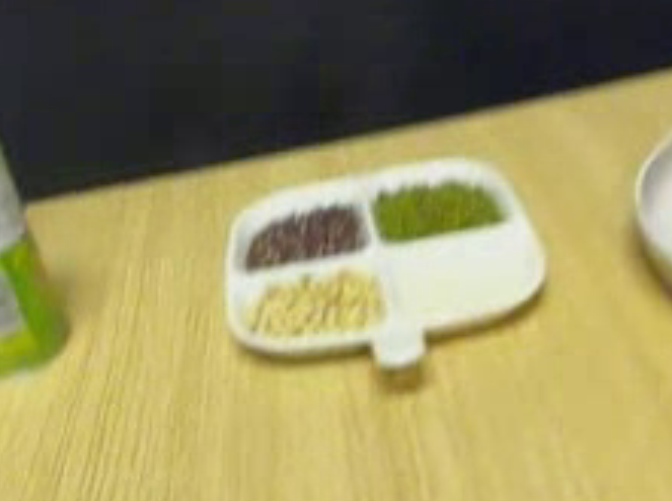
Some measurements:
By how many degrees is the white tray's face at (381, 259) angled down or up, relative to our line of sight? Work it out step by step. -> Normal (right, down, forward): [-0.19, -0.82, -0.54]
Result: up by 56 degrees
